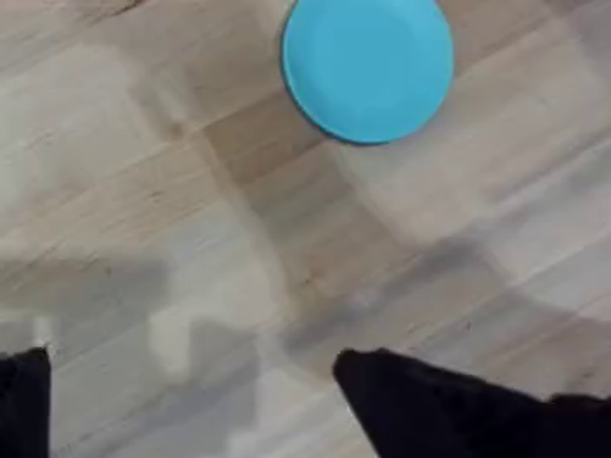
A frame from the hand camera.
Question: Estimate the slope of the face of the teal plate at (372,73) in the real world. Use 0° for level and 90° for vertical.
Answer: 2°

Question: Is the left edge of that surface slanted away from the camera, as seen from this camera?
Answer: No

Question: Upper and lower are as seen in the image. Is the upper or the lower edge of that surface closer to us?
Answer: Lower

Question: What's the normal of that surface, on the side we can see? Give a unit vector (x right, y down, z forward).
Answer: (0.42, -0.16, -0.90)

